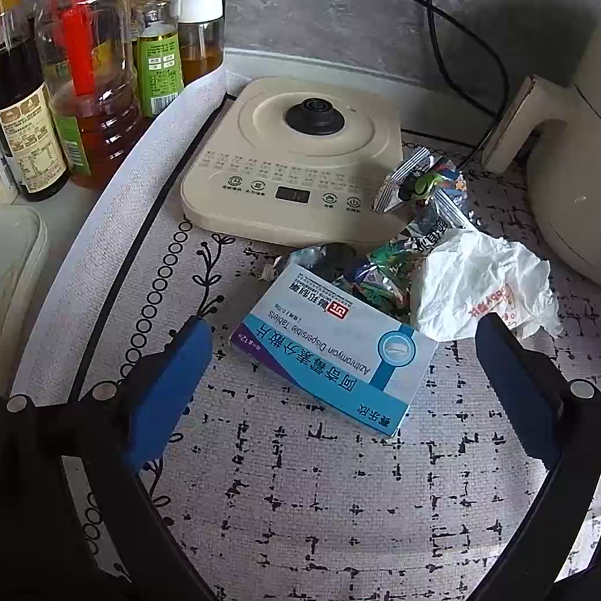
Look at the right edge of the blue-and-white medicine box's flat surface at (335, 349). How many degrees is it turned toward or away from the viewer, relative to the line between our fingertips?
6 deg away from the viewer.
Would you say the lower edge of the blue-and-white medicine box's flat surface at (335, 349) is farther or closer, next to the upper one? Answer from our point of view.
Closer.
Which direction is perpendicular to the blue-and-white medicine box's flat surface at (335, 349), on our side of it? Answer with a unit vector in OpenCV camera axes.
(0.02, -0.43, -0.90)
